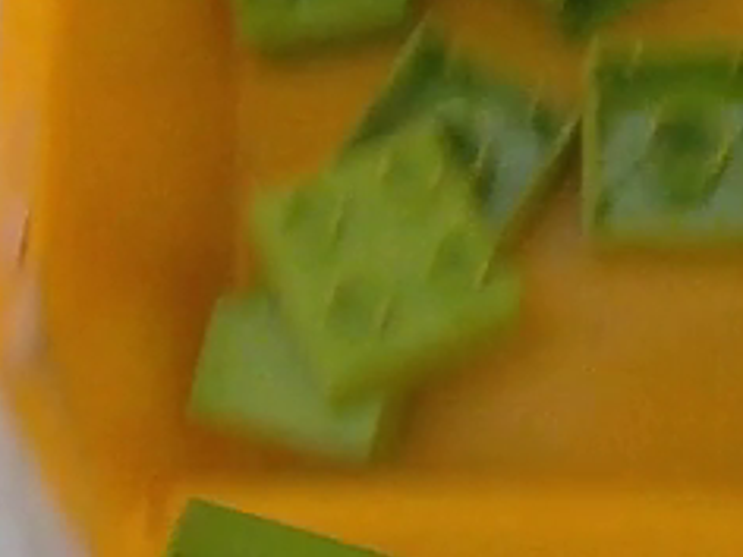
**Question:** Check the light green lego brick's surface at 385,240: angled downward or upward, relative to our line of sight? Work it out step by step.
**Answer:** Normal (right, down, forward): x=0.01, y=-0.19, z=-0.98
Result: Up.

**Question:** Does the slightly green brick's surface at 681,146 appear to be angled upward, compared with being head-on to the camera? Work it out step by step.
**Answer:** Normal (right, down, forward): x=-0.21, y=-0.08, z=-0.98
Result: Yes.

